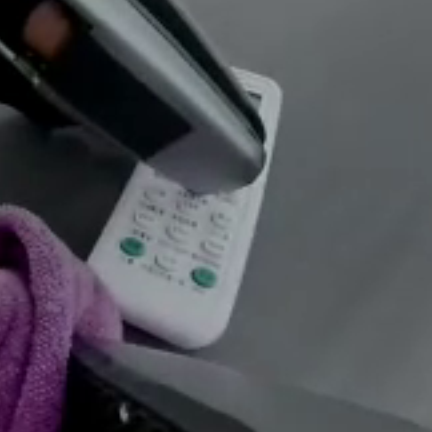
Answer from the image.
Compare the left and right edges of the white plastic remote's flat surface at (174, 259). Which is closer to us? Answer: Left.
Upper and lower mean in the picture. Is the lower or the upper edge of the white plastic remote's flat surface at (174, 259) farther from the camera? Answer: Upper.
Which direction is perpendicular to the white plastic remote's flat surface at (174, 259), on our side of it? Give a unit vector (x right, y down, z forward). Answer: [0.26, -0.48, -0.84]
